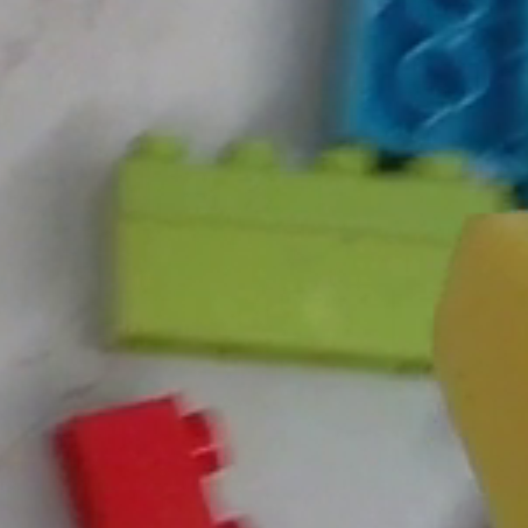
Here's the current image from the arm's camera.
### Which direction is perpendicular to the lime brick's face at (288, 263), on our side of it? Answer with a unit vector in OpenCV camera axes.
x=0.24, y=-0.15, z=-0.96

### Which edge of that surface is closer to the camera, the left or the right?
Left.

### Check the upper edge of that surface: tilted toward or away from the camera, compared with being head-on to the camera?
Away.

